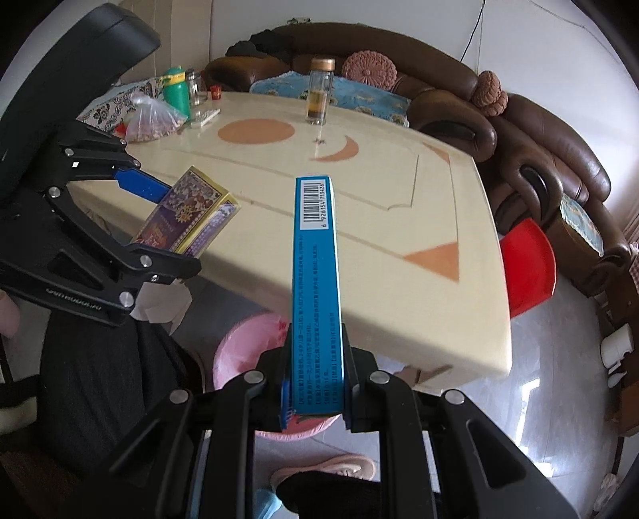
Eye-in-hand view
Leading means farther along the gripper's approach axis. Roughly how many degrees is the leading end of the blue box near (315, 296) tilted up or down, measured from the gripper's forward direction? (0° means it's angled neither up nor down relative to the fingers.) 49 degrees up
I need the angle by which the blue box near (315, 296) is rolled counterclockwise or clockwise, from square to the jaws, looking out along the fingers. 2 degrees counterclockwise
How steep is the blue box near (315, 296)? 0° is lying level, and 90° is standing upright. 10 degrees
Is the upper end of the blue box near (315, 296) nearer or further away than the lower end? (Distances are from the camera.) further away
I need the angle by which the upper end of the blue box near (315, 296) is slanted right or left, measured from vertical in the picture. 2 degrees left
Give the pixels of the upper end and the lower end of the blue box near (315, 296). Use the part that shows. (312, 176) and (319, 415)
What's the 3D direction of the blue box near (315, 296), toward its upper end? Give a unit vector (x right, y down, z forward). [-0.03, -0.88, 0.48]
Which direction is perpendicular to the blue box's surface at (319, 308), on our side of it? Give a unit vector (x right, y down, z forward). [-0.04, -0.47, -0.88]
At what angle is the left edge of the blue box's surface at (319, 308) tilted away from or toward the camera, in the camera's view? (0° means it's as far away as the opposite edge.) 2 degrees away
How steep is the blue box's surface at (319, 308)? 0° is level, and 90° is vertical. 14 degrees
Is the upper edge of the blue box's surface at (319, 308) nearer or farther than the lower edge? farther
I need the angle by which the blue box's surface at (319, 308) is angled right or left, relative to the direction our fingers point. 4 degrees left
